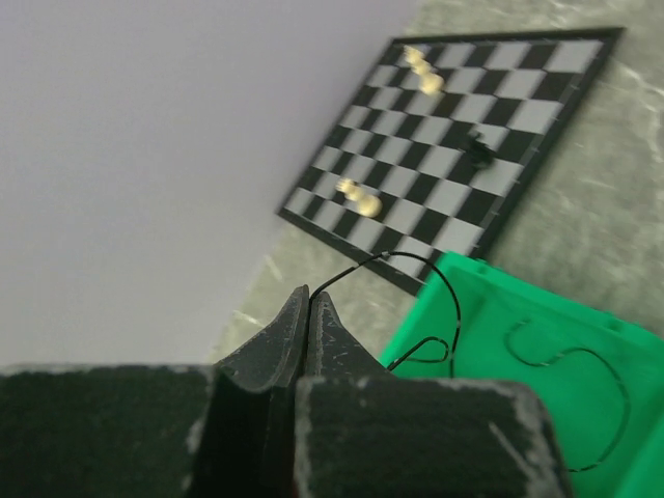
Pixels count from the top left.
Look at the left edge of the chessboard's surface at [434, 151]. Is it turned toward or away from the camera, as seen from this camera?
Away.
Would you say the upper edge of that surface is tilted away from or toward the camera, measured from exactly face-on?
Away.
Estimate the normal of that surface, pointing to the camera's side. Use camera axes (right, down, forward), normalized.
(-0.60, -0.42, -0.68)
